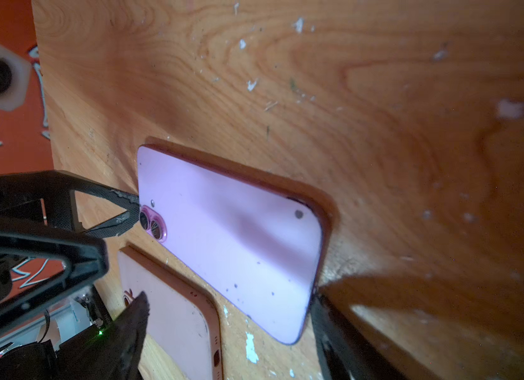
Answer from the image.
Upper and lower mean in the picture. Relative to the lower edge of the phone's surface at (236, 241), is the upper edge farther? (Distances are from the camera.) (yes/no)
no

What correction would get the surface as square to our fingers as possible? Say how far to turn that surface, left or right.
turn it 42° right

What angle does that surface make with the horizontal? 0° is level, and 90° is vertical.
1°

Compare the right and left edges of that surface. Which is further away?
left

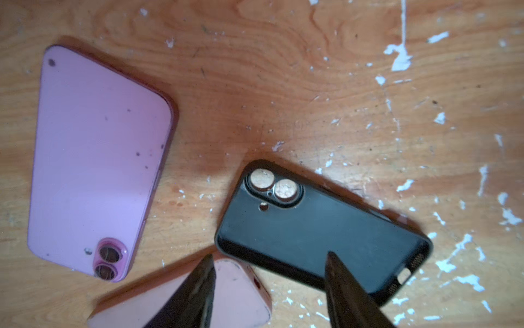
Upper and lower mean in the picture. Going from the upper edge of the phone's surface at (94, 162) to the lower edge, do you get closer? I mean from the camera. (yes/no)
no

